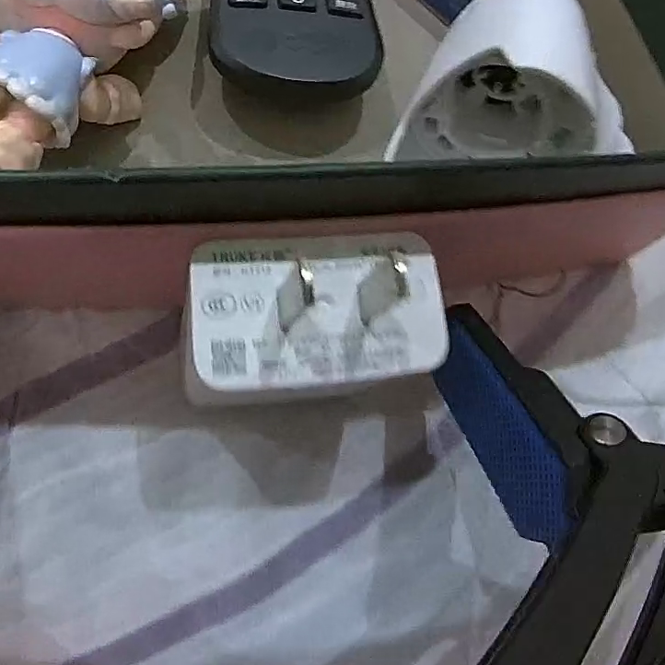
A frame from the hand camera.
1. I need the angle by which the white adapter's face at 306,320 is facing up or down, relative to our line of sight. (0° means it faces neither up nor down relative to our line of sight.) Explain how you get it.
Normal (right, down, forward): (0.28, -0.11, -0.95)
Result: 8° up.
